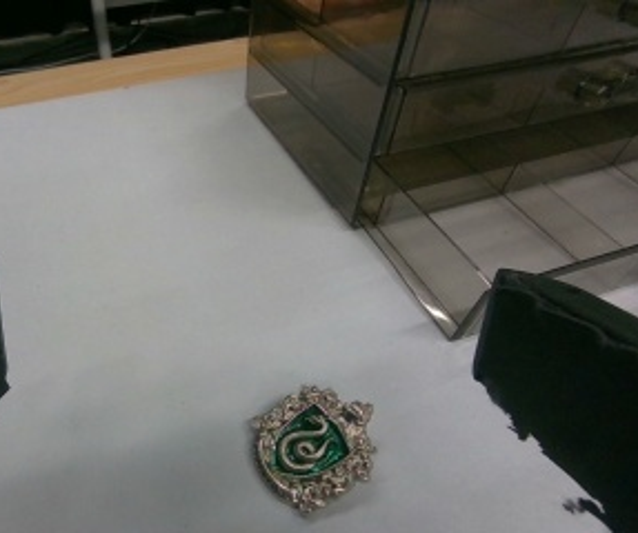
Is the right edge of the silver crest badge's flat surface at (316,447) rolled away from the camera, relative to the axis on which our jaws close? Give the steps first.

Normal (right, down, forward): [-0.07, -0.53, -0.85]
Line between the fingertips: [0.97, 0.00, 0.25]
Result: No

